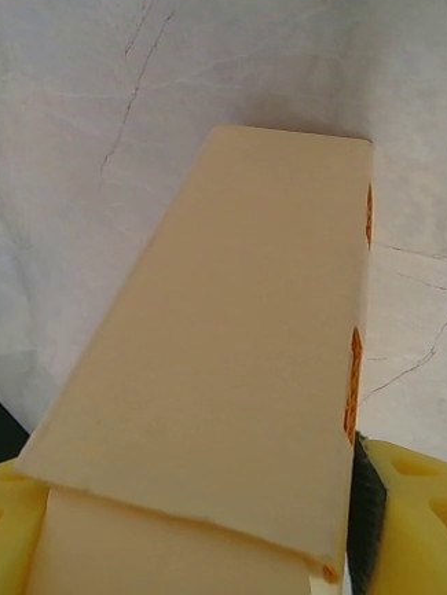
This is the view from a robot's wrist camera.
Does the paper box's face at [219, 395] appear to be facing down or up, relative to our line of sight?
Up
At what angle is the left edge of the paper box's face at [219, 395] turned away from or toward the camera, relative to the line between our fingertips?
Away by 1°
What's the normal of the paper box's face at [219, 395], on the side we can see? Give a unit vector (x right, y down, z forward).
(-0.01, -0.69, -0.72)
